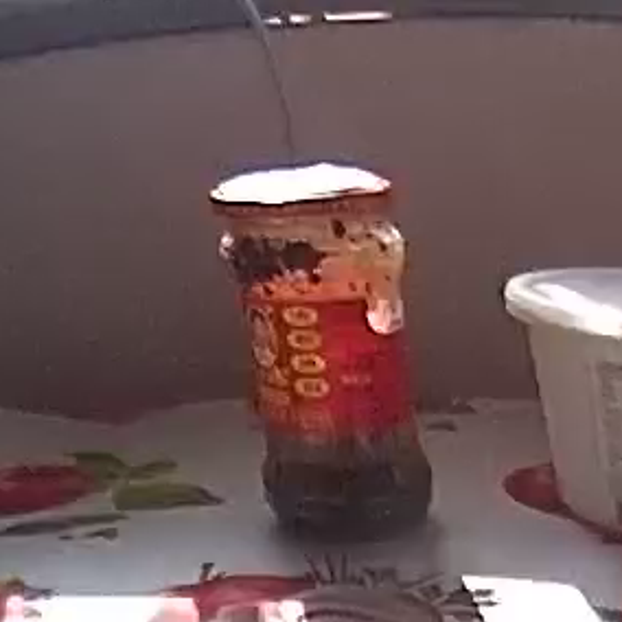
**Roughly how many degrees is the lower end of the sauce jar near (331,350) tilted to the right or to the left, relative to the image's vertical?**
Right by 5 degrees

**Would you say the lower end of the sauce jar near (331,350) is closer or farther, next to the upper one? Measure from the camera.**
Farther

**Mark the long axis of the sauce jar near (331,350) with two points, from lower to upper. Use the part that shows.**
(344,537) and (310,165)

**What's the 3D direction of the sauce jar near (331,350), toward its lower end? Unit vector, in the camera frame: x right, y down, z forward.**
[0.05, 0.97, 0.22]

